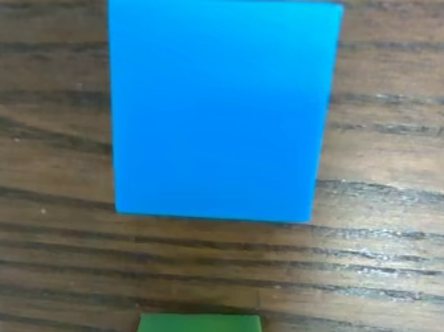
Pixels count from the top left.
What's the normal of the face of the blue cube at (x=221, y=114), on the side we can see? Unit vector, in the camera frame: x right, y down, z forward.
[0.01, 0.17, -0.99]
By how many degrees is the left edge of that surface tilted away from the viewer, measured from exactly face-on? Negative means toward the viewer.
0
